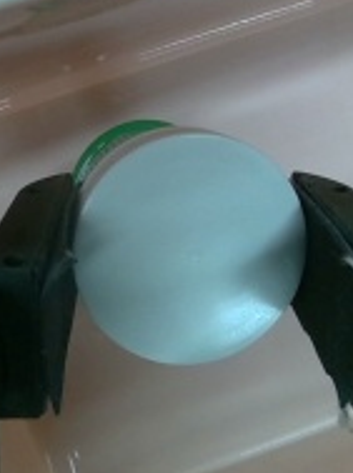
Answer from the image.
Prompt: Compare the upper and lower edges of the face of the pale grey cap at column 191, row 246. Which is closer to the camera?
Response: Upper

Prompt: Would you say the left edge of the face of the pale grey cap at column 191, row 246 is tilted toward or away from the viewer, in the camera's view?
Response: Toward

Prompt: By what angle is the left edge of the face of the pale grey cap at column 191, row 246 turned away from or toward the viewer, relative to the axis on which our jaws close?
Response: 5 deg toward

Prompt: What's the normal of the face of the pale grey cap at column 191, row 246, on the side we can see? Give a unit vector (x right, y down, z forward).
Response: [0.17, 0.18, -0.97]

